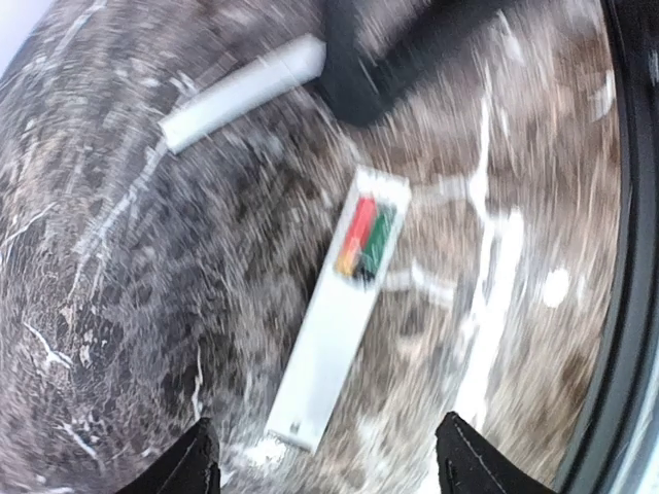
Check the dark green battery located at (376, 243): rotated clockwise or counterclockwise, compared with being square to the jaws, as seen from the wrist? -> CW
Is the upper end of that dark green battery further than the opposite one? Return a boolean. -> true
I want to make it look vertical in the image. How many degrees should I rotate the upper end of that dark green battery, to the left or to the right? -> turn it left by 20 degrees
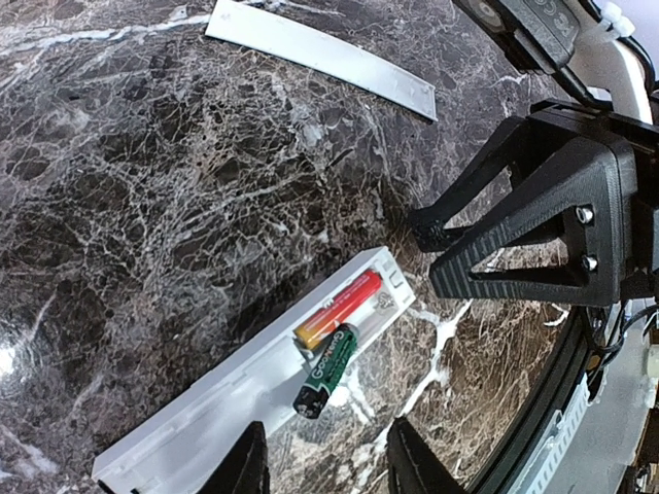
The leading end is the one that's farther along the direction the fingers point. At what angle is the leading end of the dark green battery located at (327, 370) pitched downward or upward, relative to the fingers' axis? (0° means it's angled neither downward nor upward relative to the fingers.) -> up by 12 degrees
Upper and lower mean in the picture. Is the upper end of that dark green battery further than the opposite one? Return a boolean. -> true
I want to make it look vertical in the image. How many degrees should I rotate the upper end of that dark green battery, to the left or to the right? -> turn it left by 29 degrees
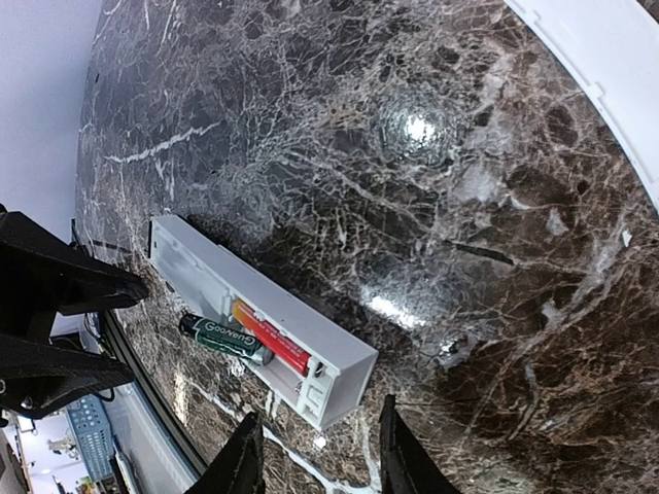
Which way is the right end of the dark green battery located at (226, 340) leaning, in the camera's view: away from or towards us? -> towards
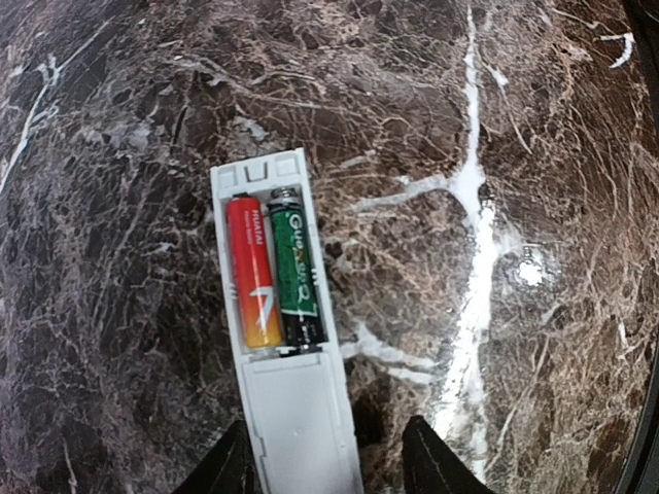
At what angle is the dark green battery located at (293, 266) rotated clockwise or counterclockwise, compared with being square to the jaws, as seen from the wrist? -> CCW by 9 degrees
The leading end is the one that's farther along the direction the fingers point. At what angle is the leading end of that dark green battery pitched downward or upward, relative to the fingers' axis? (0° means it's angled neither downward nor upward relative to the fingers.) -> up by 56 degrees
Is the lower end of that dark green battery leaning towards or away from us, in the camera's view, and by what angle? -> towards by 8 degrees
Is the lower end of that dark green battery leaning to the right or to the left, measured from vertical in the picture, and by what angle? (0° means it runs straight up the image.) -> right by 8 degrees
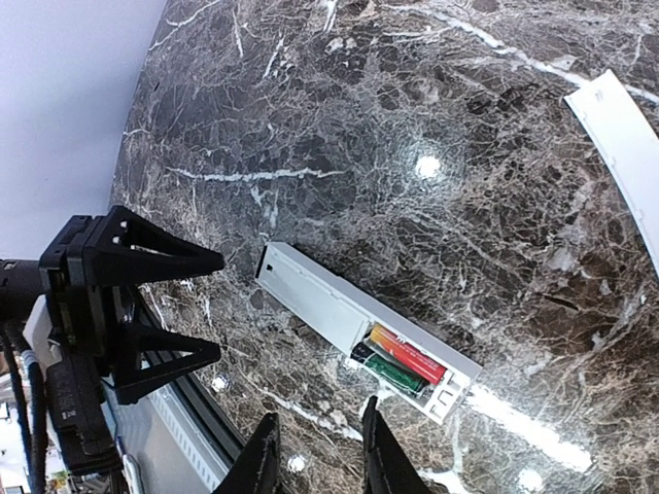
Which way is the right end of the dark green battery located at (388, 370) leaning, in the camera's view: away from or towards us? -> towards
